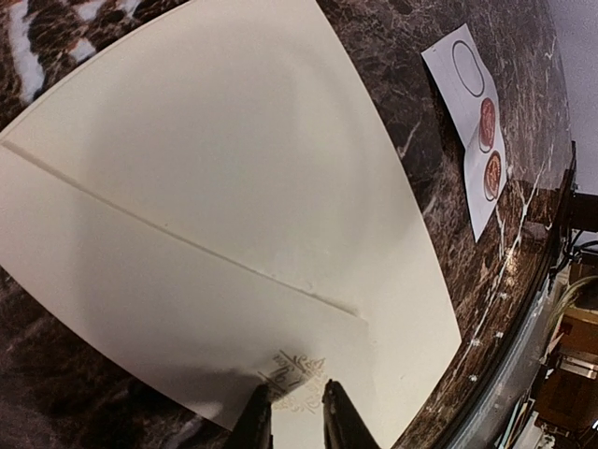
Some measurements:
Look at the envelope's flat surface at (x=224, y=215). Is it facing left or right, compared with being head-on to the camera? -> right
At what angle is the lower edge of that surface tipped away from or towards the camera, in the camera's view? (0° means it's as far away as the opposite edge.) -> away by 7°
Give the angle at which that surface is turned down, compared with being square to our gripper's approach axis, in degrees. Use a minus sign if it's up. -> -13
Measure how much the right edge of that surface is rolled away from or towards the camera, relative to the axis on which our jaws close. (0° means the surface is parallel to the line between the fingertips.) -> away by 35°
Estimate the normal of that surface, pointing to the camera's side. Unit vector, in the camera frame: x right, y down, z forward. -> (0.59, 0.13, -0.80)
